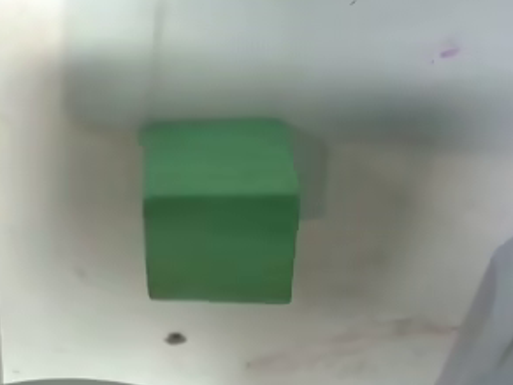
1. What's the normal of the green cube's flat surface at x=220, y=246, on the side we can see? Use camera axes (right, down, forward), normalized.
x=0.07, y=0.51, z=-0.86
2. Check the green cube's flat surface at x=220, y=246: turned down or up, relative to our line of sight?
down
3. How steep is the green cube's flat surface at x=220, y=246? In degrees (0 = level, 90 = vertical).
6 degrees
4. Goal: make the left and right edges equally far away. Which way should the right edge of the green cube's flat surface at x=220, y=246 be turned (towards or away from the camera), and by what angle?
turn it 1 degree towards the camera
